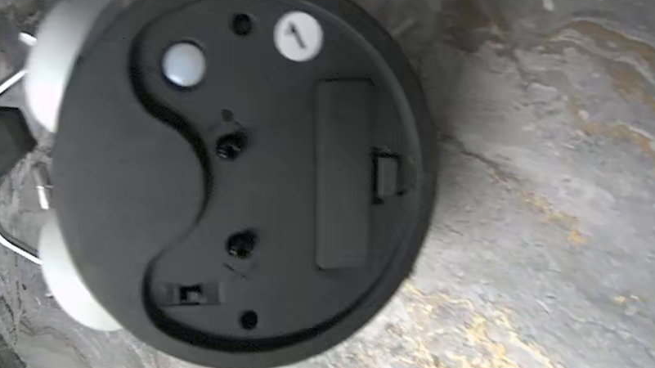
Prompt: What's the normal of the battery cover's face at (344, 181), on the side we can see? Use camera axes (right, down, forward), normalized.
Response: x=0.02, y=0.16, z=-0.99

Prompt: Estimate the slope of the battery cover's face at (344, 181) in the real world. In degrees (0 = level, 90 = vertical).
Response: 38 deg

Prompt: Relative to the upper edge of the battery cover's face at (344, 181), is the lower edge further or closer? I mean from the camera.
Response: Further

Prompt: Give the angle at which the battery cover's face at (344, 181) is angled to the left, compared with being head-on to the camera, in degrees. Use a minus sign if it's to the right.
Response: -3

